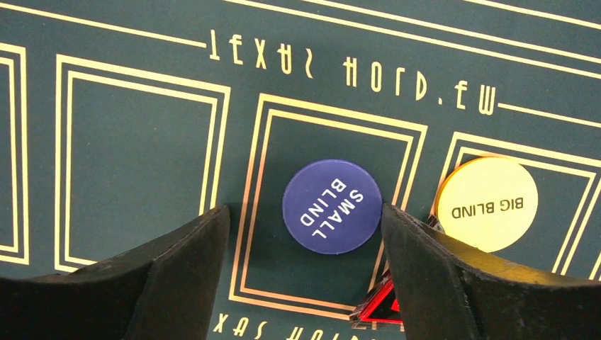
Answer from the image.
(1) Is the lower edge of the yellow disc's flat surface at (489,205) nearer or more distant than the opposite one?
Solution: More distant
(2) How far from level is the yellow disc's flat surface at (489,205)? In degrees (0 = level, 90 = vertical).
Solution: 1°
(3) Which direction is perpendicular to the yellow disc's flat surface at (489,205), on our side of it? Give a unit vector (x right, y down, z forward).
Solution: [-0.03, 0.19, -0.98]
